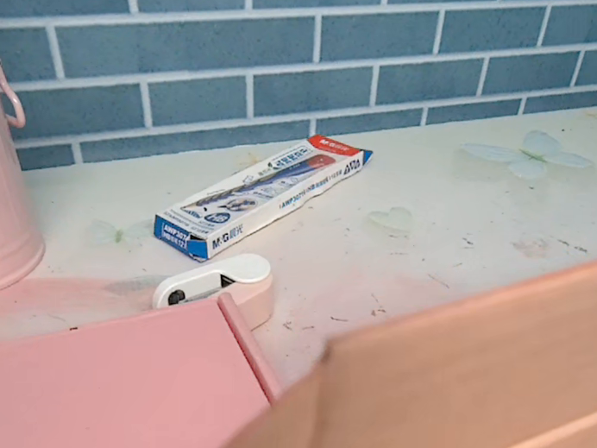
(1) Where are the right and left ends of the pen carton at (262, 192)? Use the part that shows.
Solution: (366, 138) and (160, 246)
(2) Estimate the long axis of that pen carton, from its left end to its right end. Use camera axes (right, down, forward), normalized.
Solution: [0.63, -0.36, 0.69]
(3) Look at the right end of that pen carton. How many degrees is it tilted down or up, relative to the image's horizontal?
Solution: 28 degrees up
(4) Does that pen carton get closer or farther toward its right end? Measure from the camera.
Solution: farther
